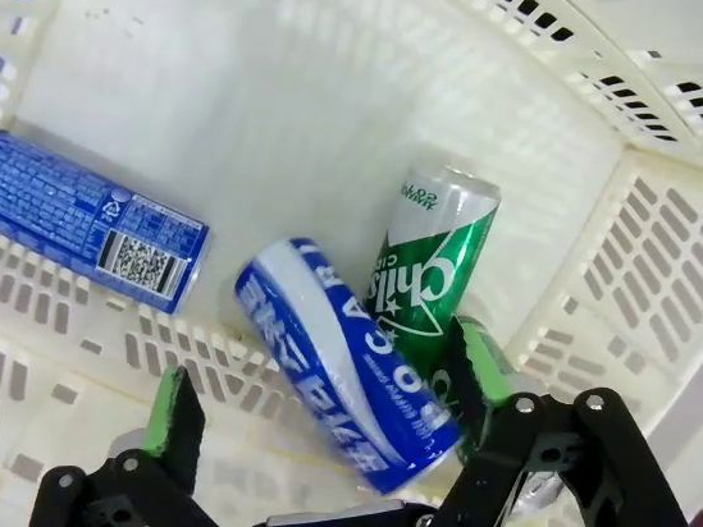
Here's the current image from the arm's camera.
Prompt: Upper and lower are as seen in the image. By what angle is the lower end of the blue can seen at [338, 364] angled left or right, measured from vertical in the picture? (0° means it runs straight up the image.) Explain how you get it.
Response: Ends: lower [416, 476]; upper [263, 251]
Result: 34° right

